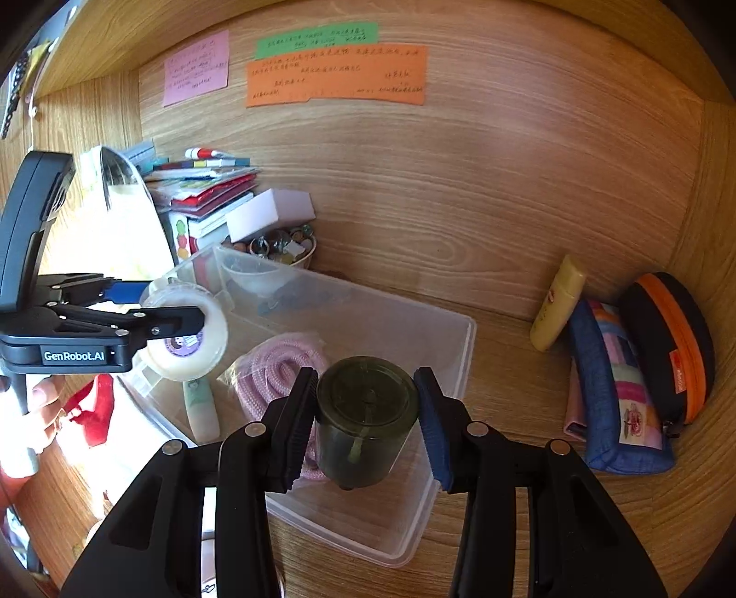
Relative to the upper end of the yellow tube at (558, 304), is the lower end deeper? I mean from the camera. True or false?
True
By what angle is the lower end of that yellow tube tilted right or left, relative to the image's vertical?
Left by 25 degrees
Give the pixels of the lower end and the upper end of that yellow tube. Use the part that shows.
(536, 349) and (577, 258)
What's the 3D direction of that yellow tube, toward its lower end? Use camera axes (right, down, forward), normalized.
(-0.03, 0.81, 0.58)
